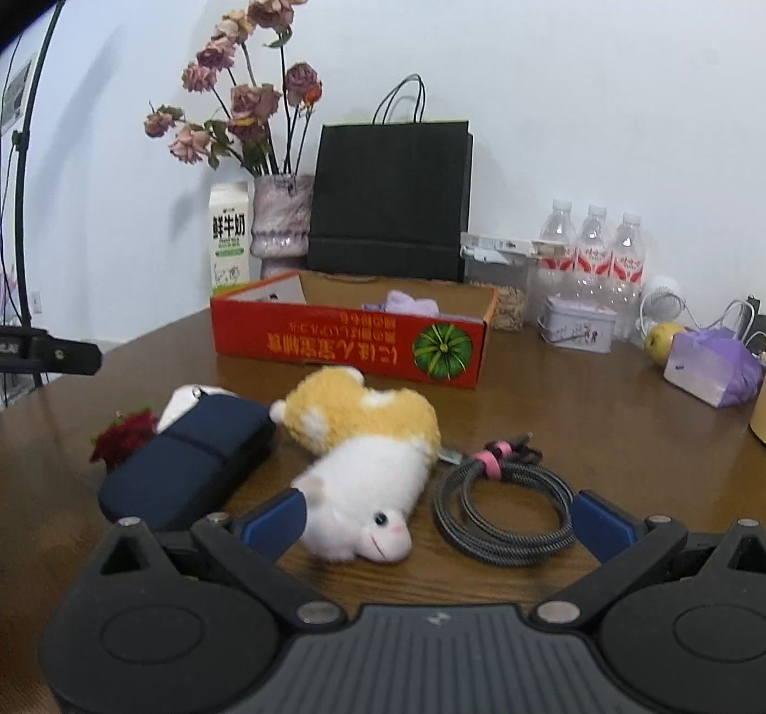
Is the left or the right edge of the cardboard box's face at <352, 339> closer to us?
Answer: right
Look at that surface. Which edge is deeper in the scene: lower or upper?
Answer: lower
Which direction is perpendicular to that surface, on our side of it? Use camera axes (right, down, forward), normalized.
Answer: (-0.30, 0.36, -0.88)
